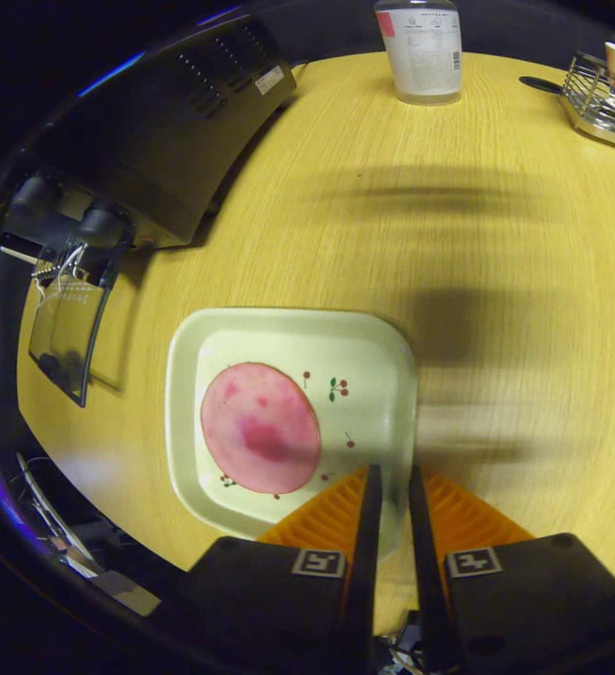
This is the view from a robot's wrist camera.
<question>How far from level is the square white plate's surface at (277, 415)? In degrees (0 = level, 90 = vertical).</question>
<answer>1°</answer>
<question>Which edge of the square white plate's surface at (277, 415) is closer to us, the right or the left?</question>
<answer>the right edge</answer>
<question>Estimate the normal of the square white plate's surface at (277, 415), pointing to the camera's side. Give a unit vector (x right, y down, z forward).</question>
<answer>[-0.40, -0.14, -0.90]</answer>
